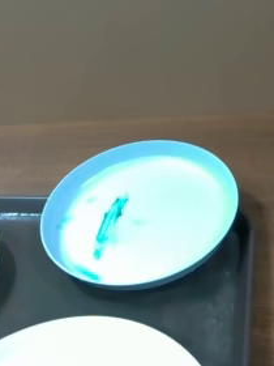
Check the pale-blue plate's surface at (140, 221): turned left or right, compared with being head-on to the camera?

Left.

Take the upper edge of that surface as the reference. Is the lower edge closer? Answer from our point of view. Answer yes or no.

Yes.

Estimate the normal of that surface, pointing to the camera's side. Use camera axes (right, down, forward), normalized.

(-0.20, -0.74, -0.64)

